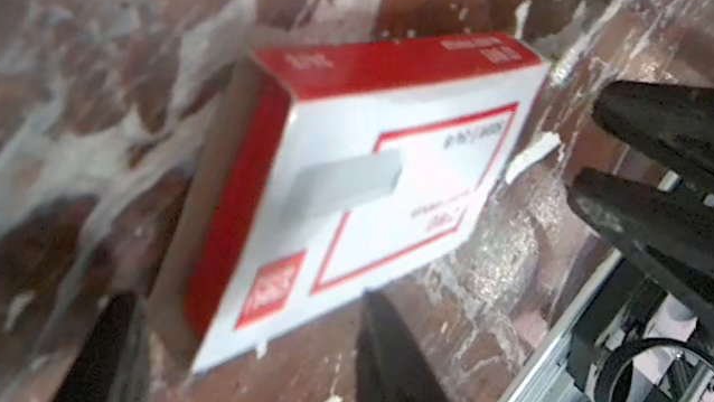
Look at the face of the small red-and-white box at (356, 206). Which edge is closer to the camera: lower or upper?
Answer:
The upper edge
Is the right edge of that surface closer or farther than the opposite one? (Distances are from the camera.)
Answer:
Farther
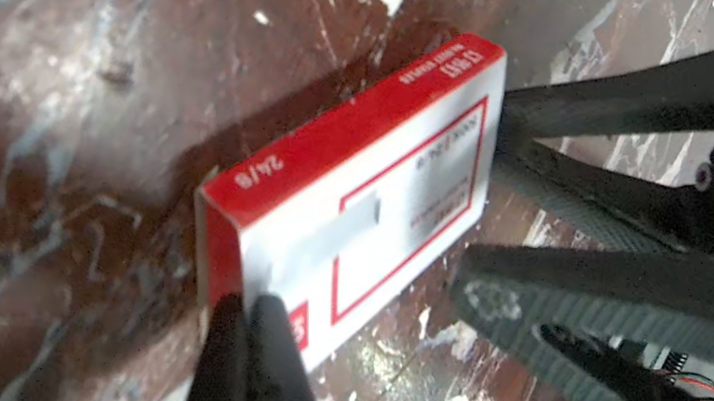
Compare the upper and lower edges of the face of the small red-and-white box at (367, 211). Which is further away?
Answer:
The lower edge
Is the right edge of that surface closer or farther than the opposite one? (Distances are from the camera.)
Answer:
Farther
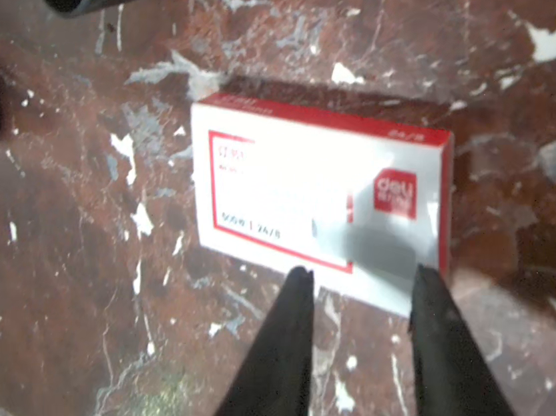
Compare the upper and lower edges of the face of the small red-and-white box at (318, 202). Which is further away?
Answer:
The lower edge
